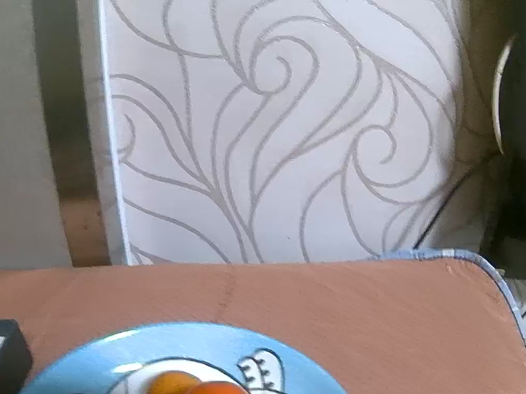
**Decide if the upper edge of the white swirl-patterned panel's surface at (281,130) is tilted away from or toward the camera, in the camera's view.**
Toward

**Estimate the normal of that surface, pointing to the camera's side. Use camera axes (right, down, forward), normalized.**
[0.06, 0.33, -0.94]

